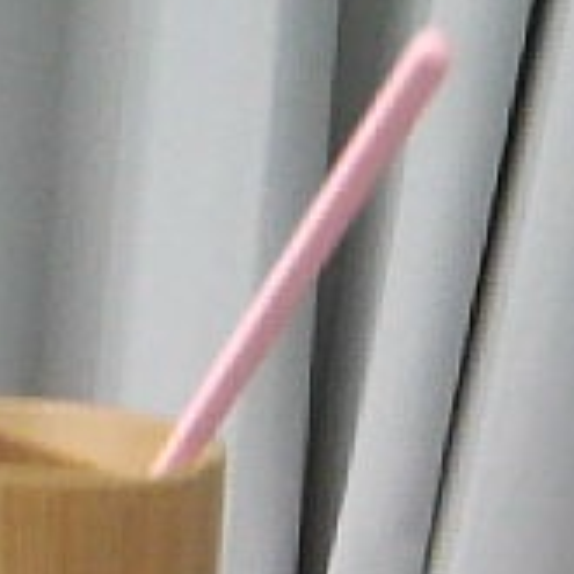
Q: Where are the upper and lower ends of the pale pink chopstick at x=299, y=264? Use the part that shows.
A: x=444, y=34 and x=162, y=479
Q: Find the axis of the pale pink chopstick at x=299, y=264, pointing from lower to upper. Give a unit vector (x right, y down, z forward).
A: x=0.52, y=-0.80, z=-0.31
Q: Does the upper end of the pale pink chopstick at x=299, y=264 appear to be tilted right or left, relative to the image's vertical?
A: right
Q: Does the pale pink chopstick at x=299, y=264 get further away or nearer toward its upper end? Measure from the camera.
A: nearer
